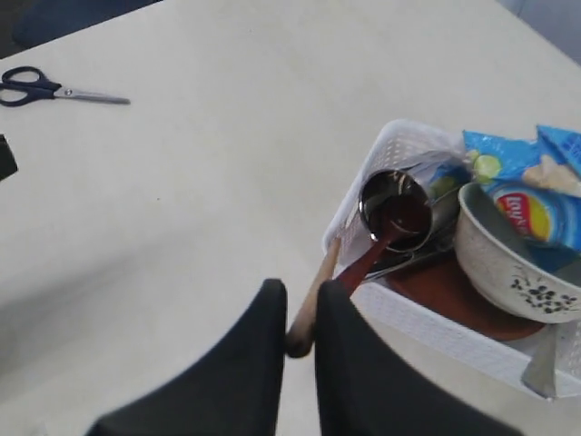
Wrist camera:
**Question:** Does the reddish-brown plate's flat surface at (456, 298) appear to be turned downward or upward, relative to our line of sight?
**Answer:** Up

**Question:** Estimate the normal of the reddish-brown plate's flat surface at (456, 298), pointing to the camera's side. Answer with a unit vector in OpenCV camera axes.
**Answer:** (-0.05, -0.45, -0.89)

